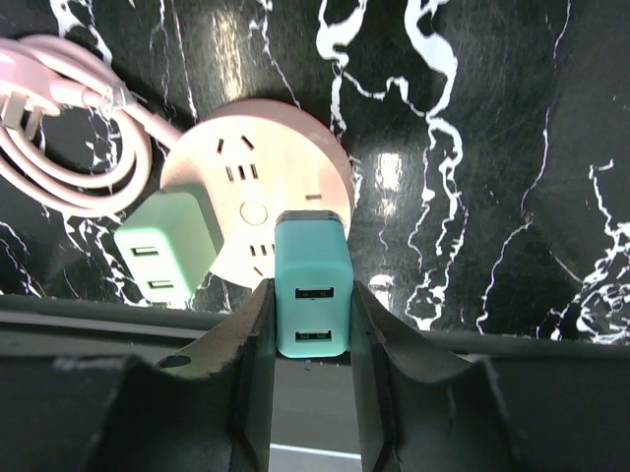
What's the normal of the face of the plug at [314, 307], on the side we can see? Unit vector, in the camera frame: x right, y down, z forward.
(0.05, 0.34, -0.94)
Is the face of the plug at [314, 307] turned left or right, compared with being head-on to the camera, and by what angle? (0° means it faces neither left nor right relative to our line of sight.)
4° right
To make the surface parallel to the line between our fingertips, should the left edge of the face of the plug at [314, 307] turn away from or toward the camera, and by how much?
Turn it 4° away from the camera
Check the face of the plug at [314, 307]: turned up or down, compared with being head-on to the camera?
Down
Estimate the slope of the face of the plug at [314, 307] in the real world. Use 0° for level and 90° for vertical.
17°
